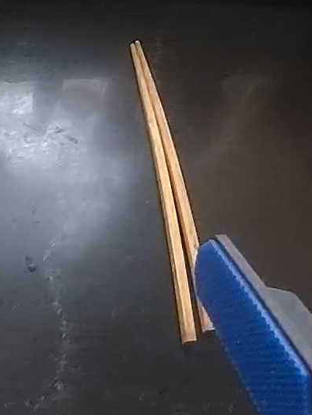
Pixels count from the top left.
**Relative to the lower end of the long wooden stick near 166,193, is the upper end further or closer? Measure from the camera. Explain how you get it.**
Ends: upper 132,43; lower 188,343
Axis, lower to upper (right, down, forward): (-0.15, -0.84, 0.52)
Result: further

